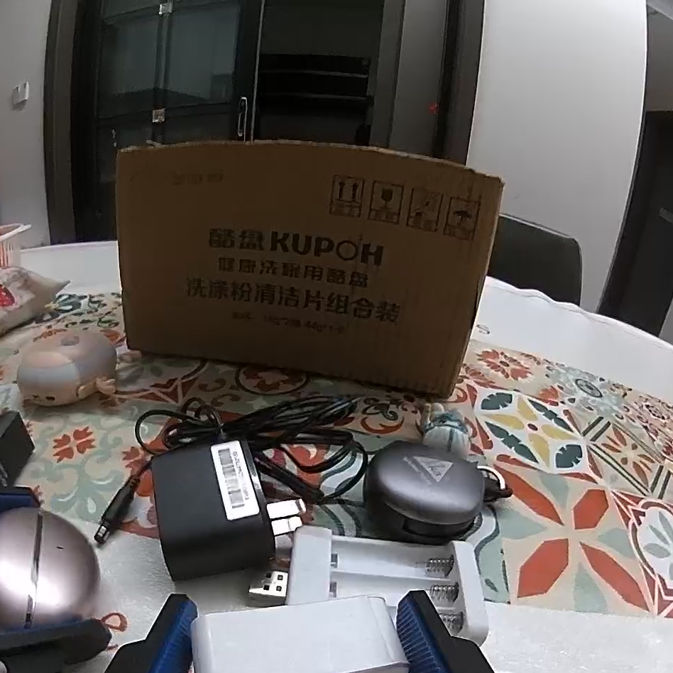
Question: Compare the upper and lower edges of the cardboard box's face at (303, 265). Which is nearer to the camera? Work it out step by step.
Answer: Normal (right, down, forward): (-0.08, 0.42, -0.90)
Result: Upper.

